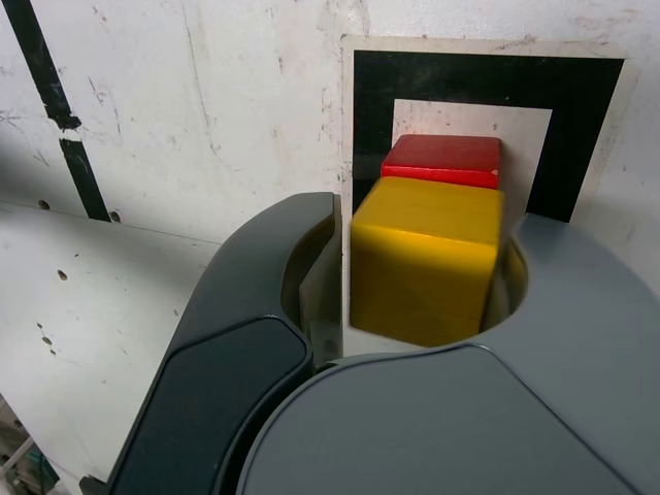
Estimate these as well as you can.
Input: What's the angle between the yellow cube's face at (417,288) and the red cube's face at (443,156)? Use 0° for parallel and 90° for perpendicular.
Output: 83°
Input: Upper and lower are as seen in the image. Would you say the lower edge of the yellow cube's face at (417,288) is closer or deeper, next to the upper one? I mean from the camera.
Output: deeper
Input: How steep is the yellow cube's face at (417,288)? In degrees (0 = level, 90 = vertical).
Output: 6°
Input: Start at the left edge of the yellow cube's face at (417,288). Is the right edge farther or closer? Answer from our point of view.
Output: closer
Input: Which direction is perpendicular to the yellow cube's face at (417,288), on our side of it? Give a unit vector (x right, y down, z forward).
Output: x=-0.37, y=0.41, z=-0.83
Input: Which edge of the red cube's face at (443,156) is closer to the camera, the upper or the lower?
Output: the lower edge
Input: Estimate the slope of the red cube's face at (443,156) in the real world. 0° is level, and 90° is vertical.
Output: 89°
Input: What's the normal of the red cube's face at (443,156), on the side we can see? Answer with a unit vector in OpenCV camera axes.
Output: x=-0.05, y=-0.84, z=-0.54
